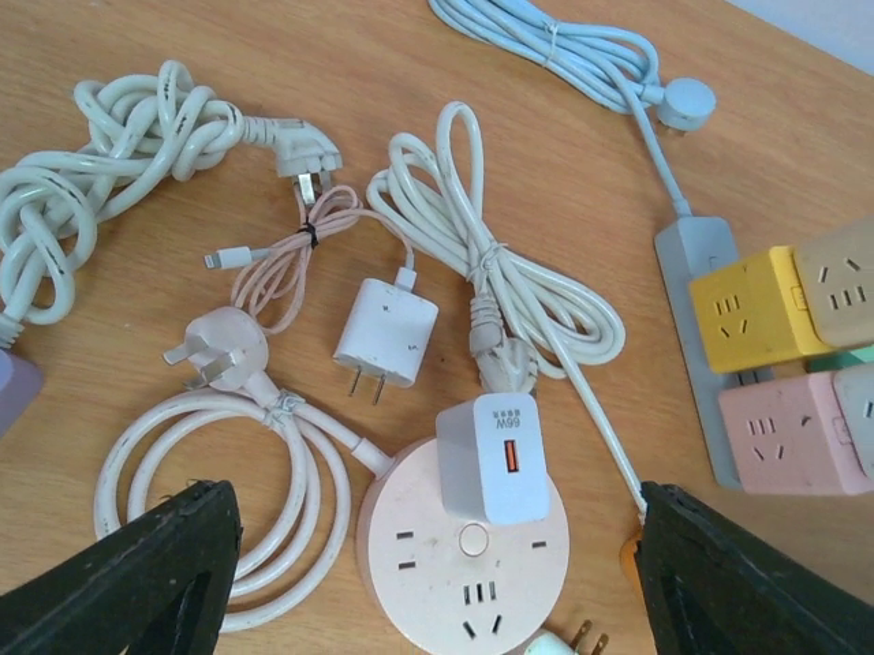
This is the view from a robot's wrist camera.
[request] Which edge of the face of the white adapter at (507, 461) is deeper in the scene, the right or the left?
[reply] right
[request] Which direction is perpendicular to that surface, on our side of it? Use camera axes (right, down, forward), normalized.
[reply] x=0.30, y=-0.28, z=-0.91
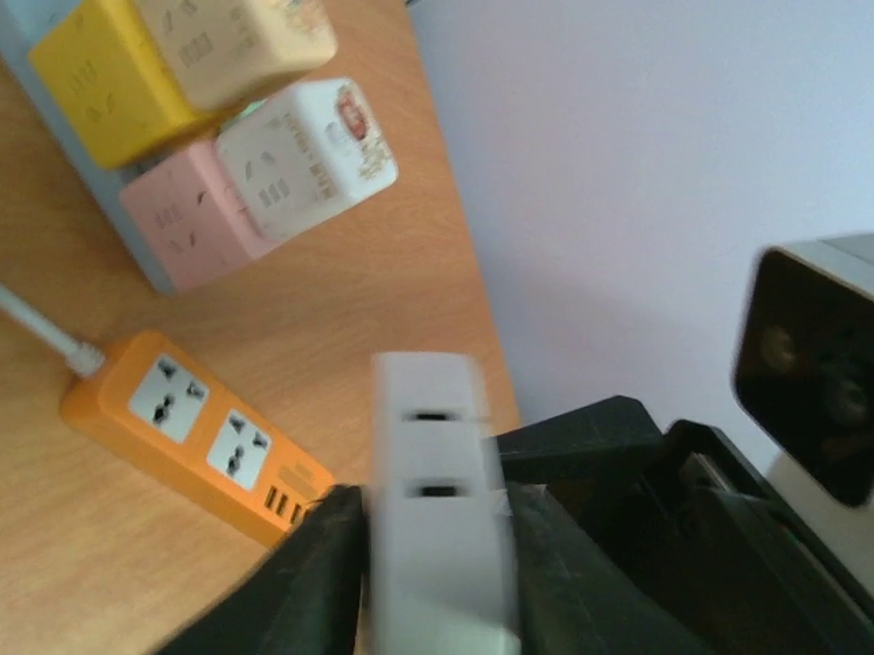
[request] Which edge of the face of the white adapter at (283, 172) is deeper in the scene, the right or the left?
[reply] left
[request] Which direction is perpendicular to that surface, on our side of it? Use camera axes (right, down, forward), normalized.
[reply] x=-0.33, y=0.45, z=-0.83
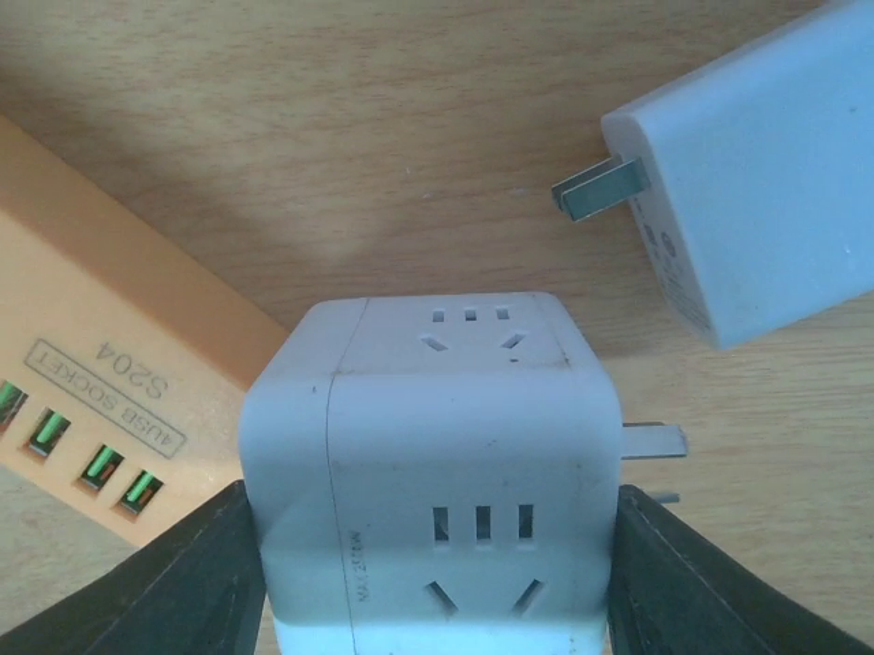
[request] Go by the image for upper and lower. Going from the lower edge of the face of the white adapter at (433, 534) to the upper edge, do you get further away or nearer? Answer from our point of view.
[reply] nearer
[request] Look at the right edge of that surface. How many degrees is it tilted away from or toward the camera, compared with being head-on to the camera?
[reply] 1 degree toward
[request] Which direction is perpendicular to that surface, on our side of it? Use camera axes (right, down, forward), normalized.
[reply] x=-0.01, y=0.28, z=-0.96
